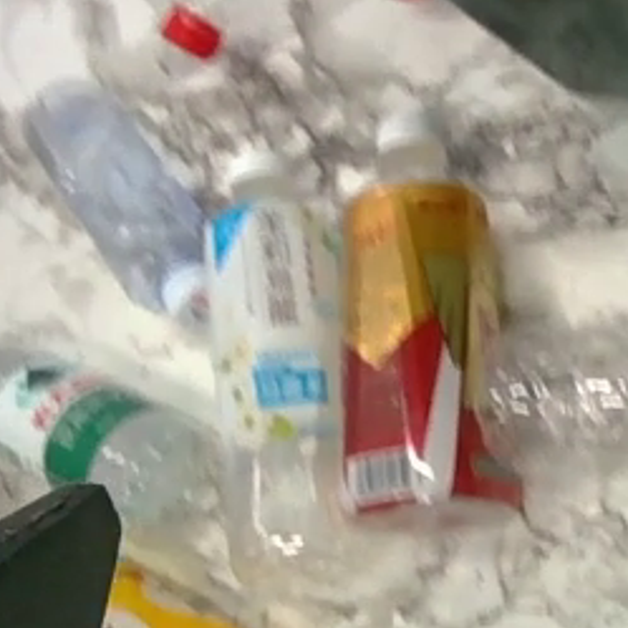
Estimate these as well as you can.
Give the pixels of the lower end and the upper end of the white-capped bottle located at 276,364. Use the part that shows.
288,579 and 263,147
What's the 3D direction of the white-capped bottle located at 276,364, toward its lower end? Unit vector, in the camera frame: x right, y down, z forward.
(0.06, 0.91, -0.42)
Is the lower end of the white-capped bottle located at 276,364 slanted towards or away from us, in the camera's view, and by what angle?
towards by 23°
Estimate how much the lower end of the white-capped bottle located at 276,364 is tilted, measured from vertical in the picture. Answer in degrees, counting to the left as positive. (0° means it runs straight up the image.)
-3
